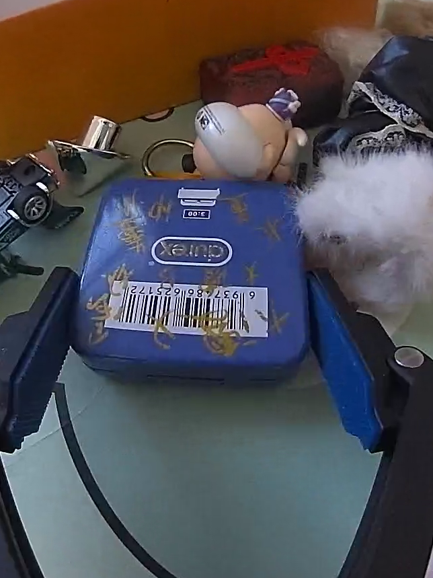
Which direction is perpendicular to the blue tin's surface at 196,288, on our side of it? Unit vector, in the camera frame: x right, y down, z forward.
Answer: x=-0.03, y=-0.39, z=-0.92
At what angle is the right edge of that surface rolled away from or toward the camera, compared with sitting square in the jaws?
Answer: Toward by 6 deg.
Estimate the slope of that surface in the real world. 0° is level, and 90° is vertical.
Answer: 4 deg.
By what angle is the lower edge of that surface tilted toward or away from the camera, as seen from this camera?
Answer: Toward by 23 deg.
